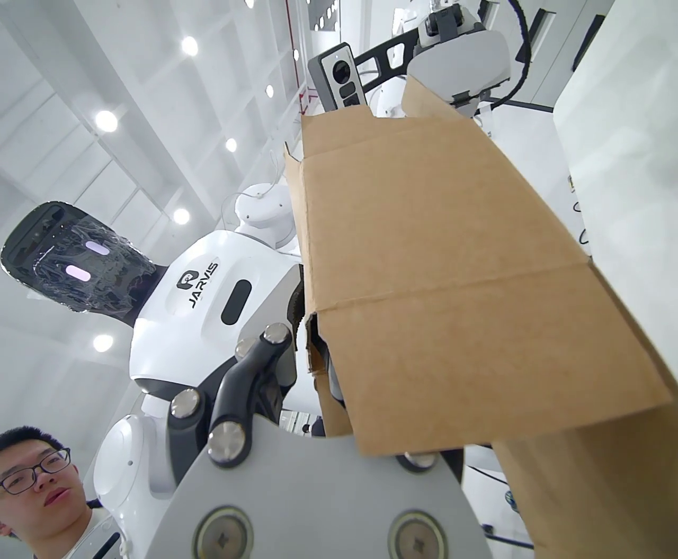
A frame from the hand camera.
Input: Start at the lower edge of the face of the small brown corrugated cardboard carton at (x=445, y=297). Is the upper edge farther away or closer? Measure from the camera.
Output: Farther away.
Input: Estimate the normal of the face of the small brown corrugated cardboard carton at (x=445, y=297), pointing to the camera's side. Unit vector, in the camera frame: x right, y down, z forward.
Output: [-0.18, -0.45, -0.87]
